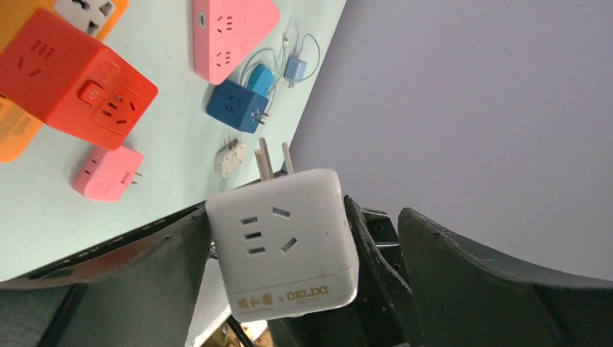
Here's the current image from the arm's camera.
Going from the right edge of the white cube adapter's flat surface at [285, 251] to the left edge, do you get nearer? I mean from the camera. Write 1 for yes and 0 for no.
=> 0
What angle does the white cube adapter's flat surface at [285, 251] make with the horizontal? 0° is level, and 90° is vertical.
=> 84°
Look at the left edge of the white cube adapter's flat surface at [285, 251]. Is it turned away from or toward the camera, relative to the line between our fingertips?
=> away
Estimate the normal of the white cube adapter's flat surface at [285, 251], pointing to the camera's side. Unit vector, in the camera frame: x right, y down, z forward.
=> (-0.16, 0.02, -0.99)
